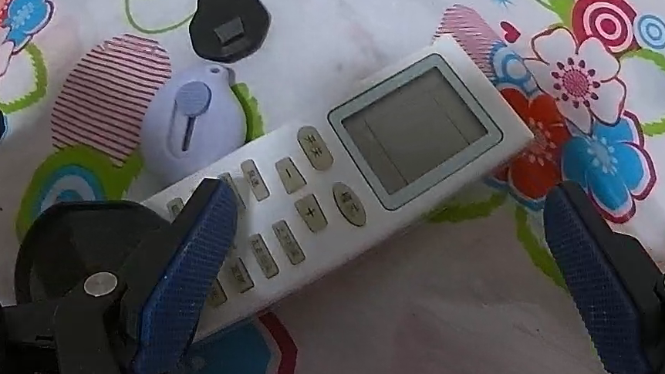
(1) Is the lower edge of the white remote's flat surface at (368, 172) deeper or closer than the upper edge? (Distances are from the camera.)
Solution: Closer
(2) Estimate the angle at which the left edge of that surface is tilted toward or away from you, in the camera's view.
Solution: 3° away from me
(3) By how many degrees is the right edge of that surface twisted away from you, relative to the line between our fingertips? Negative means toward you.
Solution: -1
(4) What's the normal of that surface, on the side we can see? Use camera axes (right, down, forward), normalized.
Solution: [-0.12, -0.28, -0.95]
